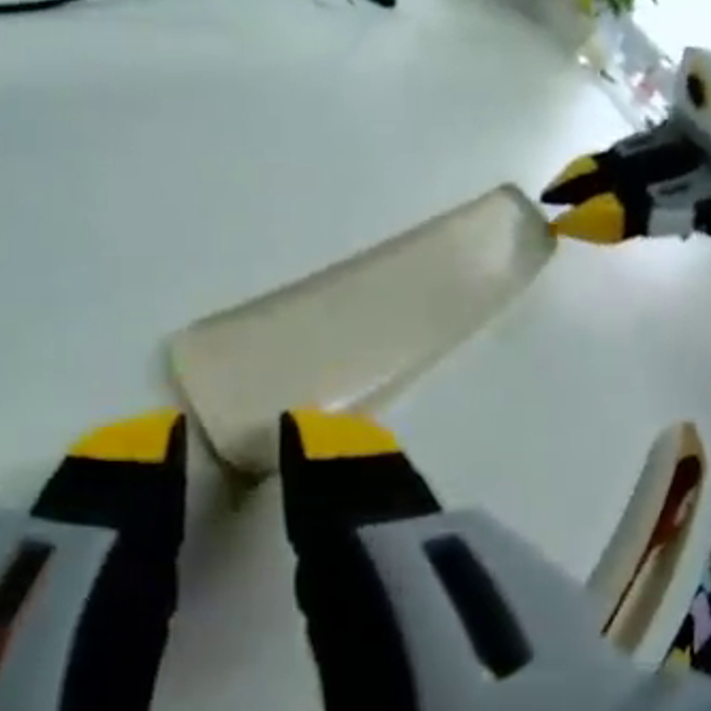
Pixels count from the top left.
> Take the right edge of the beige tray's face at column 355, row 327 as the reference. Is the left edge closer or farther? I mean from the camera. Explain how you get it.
Normal (right, down, forward): [0.46, -0.36, -0.81]
Result: closer
